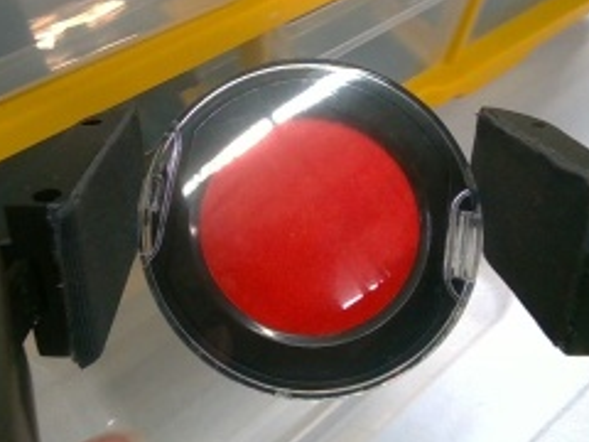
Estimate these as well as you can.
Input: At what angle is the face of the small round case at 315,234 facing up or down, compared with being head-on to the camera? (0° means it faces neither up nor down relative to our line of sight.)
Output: 7° up
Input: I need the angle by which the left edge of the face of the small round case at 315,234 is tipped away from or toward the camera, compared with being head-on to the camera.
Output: 5° toward the camera
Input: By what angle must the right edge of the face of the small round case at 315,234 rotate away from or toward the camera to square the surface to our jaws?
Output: 0°
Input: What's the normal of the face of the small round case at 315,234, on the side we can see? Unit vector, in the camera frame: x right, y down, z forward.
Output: x=0.04, y=-0.15, z=-0.99
